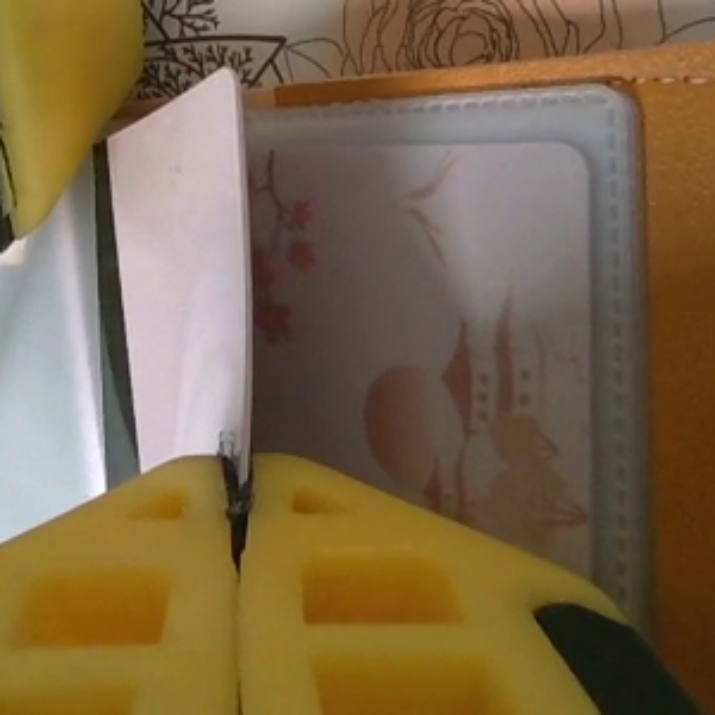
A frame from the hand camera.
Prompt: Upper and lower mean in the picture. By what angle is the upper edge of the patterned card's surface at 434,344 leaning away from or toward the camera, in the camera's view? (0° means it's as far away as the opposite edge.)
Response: 10° toward the camera

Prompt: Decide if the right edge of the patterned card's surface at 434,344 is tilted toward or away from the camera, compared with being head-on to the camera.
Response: Toward the camera

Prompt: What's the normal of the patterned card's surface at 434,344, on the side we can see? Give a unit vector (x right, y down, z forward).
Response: [-0.59, 0.16, -0.80]

